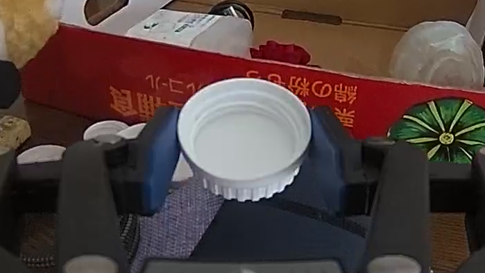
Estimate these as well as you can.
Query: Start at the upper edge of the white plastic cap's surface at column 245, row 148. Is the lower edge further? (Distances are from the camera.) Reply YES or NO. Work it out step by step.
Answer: Normal (right, down, forward): [-0.01, -0.56, -0.83]
Result: NO
